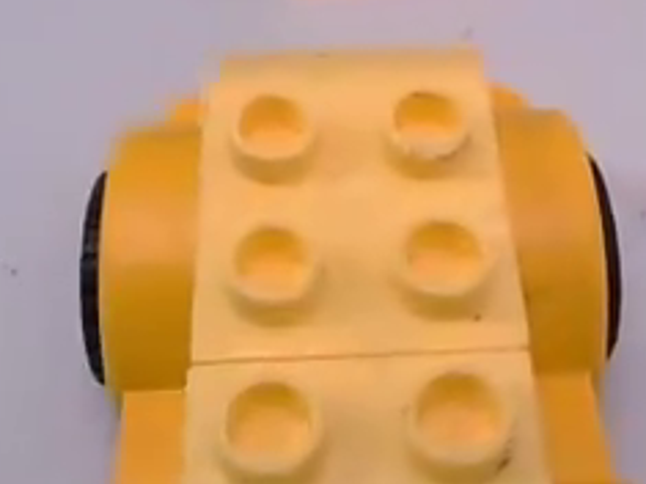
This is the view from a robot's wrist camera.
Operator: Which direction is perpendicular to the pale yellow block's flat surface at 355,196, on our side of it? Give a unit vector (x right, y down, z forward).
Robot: x=-0.03, y=-0.48, z=-0.88
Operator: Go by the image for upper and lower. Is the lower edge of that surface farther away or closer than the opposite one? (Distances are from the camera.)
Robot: closer
